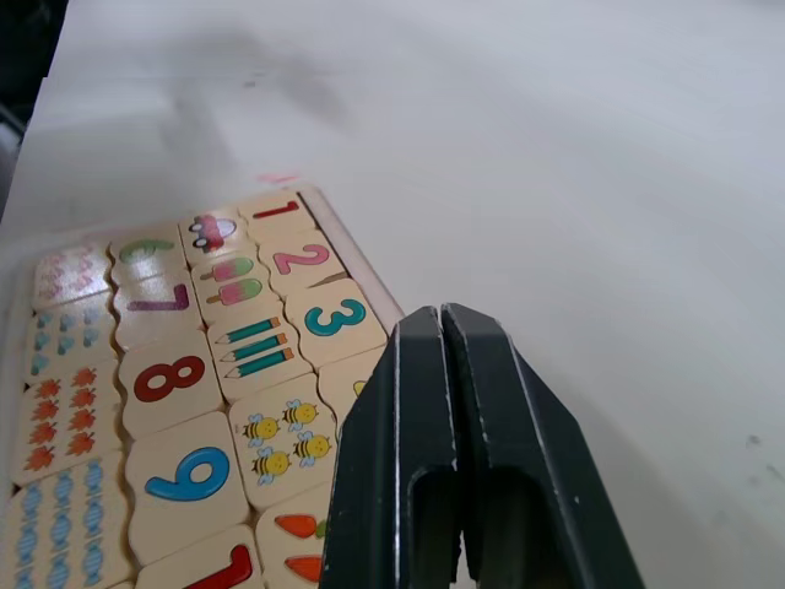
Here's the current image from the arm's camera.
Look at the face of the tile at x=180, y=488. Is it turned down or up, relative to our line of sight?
up
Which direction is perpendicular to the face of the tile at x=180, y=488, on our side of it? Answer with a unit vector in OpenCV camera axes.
x=-0.04, y=-0.73, z=-0.69
